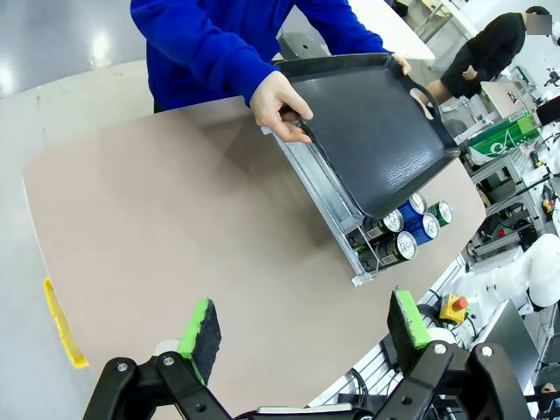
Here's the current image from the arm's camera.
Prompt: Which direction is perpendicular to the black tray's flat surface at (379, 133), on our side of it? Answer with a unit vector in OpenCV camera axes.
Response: (0.39, -0.35, -0.85)

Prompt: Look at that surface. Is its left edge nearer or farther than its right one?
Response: Nearer

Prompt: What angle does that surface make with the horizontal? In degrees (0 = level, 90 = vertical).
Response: 3 degrees

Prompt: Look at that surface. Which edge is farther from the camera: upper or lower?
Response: Upper

